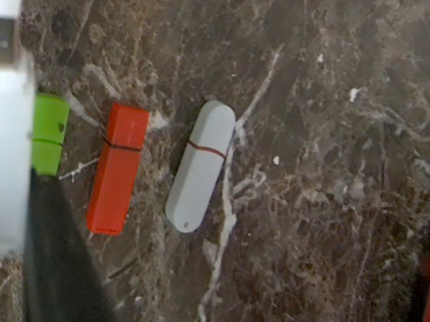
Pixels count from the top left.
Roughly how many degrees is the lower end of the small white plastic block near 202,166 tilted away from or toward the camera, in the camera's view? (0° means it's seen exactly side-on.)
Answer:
away from the camera by 12 degrees
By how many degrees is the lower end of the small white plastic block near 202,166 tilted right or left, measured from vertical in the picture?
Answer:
left by 18 degrees
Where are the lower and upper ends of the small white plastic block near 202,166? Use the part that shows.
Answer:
180,232 and 222,103
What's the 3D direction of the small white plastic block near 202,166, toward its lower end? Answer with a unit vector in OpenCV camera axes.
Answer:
[-0.38, 0.91, 0.19]
